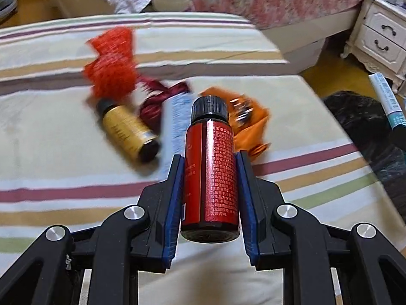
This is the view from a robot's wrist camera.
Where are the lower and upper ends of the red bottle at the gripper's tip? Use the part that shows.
(213, 243) and (208, 96)
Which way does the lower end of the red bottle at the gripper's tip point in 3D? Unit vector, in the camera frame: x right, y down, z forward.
(0.01, 0.85, -0.52)
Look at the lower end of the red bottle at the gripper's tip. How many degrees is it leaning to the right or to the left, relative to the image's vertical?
2° right
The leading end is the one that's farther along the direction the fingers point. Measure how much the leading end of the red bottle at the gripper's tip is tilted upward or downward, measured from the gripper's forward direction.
31° up
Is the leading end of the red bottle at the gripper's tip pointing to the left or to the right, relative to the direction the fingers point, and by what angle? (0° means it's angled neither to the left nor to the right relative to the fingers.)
2° left
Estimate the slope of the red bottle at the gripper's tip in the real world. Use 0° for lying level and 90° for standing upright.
6°
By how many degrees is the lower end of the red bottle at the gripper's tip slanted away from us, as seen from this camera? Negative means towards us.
-30
